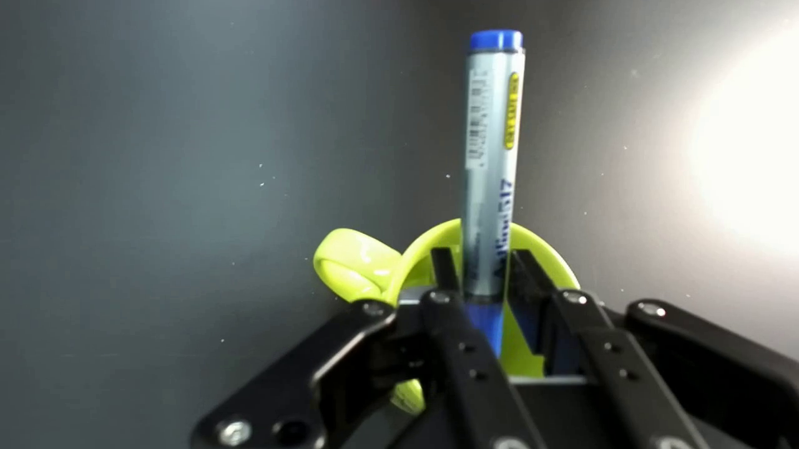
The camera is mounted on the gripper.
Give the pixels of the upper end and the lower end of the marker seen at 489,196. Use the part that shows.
500,29 and 479,353

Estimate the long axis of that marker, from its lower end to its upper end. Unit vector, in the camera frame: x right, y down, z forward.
(0.01, -0.96, -0.29)

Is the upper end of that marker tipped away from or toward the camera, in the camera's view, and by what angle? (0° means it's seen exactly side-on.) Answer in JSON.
{"direction": "toward", "degrees": 14}

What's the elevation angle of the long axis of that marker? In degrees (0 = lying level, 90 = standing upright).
36°

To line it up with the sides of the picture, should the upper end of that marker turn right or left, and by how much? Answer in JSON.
{"turn": "left", "degrees": 4}

